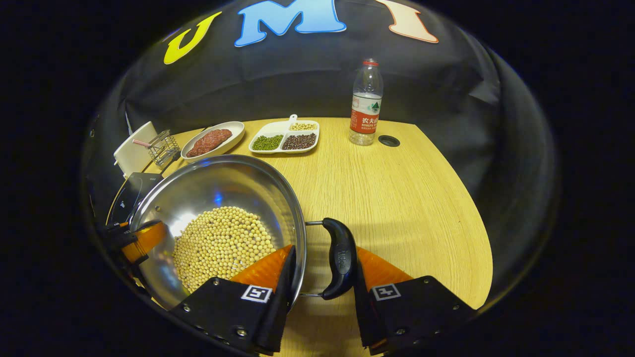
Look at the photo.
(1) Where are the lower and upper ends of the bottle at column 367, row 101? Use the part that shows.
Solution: column 360, row 145 and column 371, row 58
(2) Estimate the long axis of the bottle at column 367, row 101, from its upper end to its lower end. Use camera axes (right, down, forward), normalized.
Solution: x=-0.04, y=0.81, z=0.58
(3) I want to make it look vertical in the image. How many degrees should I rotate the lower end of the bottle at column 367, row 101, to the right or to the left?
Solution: turn it 7 degrees right
